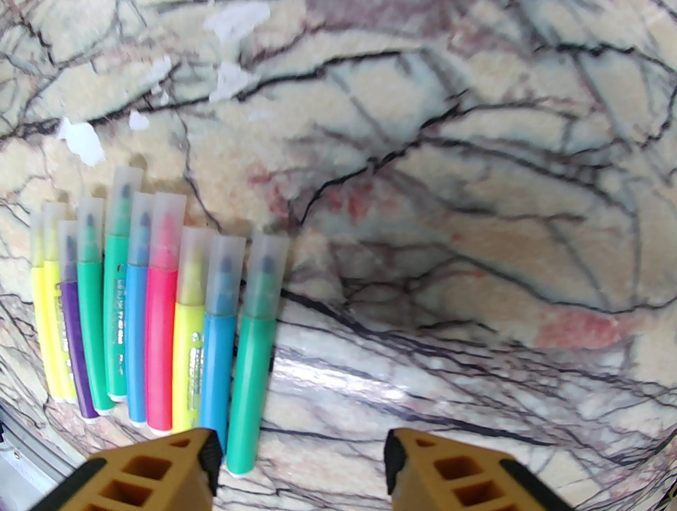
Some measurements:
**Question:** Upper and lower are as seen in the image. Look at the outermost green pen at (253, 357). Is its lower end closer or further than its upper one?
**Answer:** further

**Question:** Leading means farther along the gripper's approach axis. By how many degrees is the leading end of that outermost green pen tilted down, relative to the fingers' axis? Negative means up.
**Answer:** -67

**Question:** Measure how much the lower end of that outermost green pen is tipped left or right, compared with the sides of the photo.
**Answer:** 7 degrees left

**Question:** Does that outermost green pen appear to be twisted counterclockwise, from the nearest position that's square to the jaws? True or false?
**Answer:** false

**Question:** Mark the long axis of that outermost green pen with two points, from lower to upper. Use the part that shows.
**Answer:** (240, 476) and (270, 234)

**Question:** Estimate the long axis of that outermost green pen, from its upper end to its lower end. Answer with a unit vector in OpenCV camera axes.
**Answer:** (-0.17, 0.98, 0.10)

